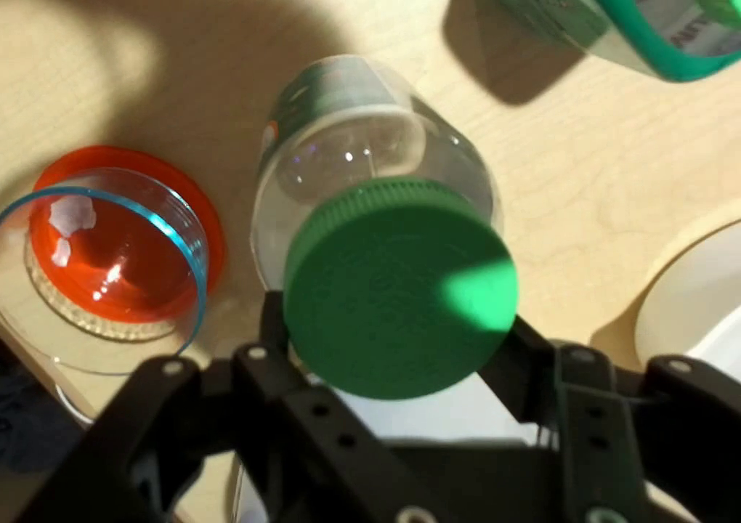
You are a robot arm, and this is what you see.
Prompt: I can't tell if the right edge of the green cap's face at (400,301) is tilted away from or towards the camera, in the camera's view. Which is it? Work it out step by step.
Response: Normal (right, down, forward): [0.15, 0.42, -0.90]
Result: Away from the camera.

